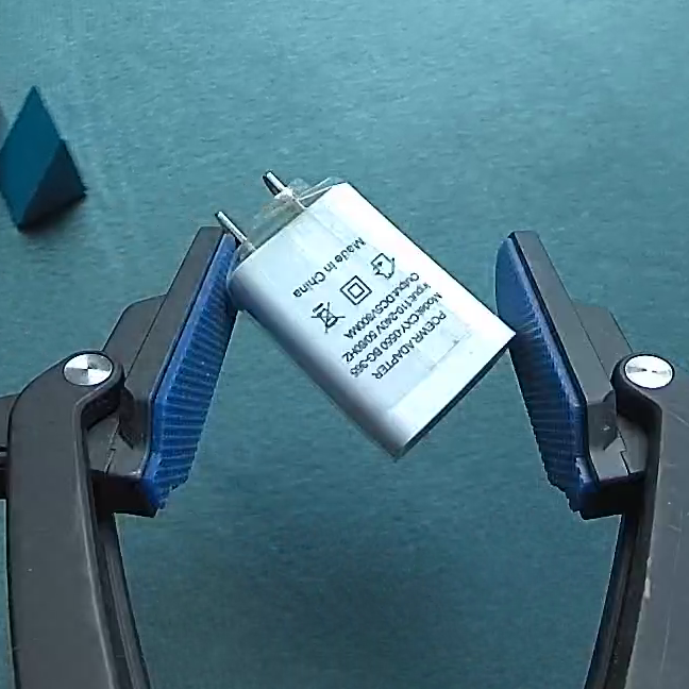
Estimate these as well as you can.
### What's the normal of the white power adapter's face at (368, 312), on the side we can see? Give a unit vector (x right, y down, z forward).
(-0.06, -0.25, -0.97)

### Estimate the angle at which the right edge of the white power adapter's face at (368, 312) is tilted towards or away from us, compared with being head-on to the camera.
2° towards

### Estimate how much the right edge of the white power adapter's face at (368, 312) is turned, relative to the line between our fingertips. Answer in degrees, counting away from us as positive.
-3

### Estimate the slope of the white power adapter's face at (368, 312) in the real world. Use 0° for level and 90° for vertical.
6°

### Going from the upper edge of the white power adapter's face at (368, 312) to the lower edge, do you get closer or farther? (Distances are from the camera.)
closer

